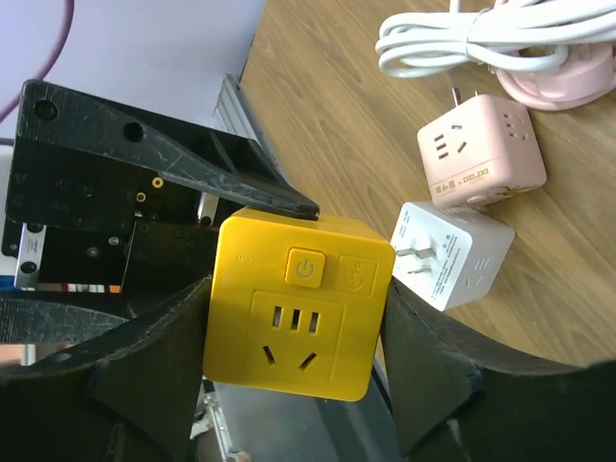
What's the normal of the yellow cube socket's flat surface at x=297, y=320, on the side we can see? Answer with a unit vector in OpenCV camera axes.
(0.00, 0.05, -1.00)
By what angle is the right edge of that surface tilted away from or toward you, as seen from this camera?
2° toward
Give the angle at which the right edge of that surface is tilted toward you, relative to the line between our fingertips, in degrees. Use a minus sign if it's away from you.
0
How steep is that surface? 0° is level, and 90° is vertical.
57°
